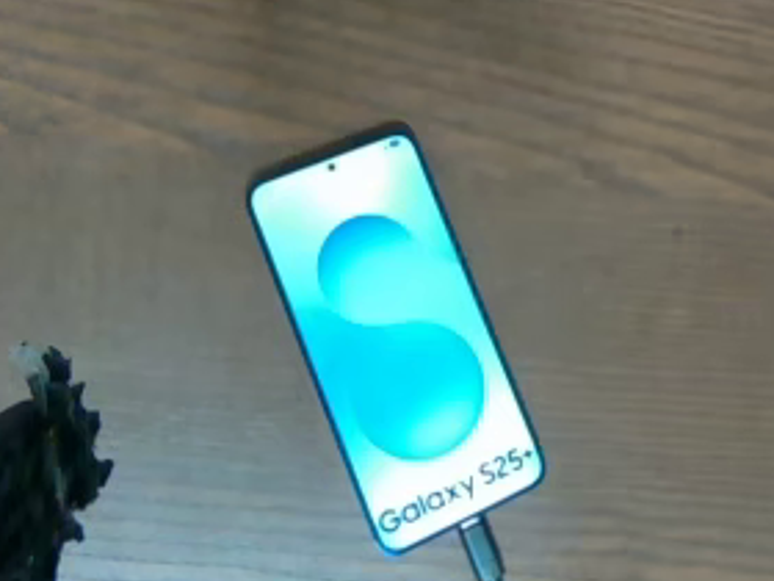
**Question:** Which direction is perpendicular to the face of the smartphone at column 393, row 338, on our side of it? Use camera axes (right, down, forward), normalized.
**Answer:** [0.12, -0.02, -0.99]

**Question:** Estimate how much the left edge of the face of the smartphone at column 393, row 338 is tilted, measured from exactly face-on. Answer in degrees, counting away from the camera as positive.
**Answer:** -7

